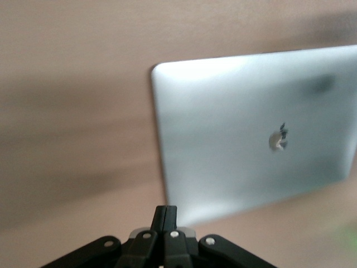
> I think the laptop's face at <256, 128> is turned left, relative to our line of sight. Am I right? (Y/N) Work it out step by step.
Normal (right, down, forward): (0.28, 0.33, -0.90)
Result: N
